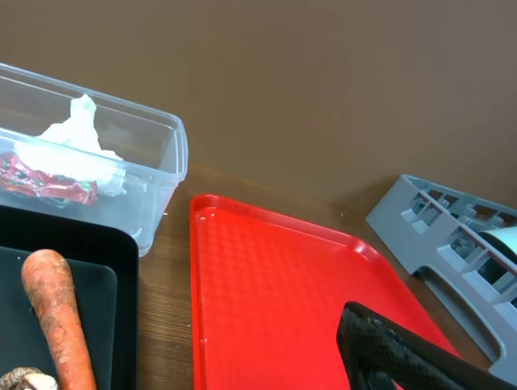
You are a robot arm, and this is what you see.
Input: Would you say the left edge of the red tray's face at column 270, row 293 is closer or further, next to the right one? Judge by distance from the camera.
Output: Closer.
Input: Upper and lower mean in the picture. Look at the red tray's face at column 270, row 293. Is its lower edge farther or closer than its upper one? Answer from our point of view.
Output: Closer.
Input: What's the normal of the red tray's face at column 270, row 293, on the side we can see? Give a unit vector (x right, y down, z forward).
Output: (0.39, -0.83, -0.40)
